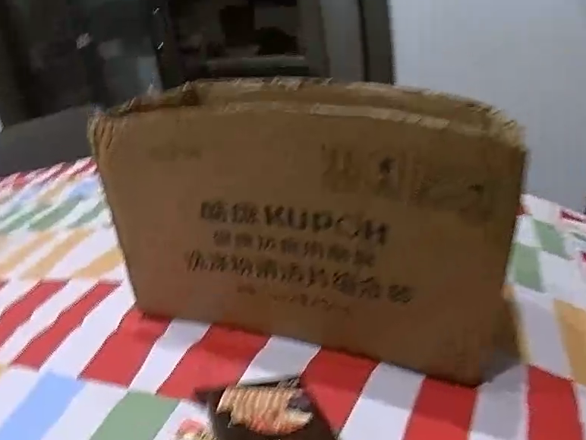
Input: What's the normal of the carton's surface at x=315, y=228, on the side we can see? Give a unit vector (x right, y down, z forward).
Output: [-0.31, 0.40, -0.86]
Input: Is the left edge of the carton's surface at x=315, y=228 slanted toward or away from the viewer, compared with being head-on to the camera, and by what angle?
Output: 18° away from the viewer
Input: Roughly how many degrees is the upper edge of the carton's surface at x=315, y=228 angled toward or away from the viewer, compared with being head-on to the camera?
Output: 25° toward the viewer
